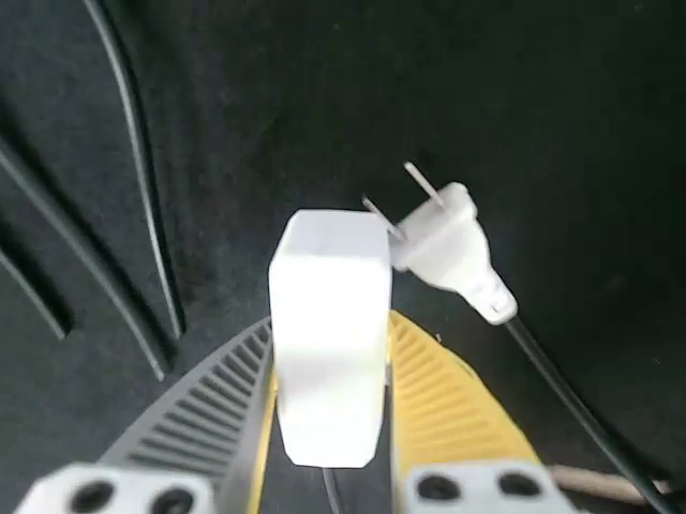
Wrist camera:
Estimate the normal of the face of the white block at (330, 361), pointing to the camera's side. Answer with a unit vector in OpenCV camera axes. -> x=-0.02, y=0.44, z=-0.90
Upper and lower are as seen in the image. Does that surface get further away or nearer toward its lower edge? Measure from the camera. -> Further away
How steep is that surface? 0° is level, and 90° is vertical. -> 2 degrees
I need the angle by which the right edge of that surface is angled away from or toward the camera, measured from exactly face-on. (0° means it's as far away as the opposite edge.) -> Toward by 3 degrees
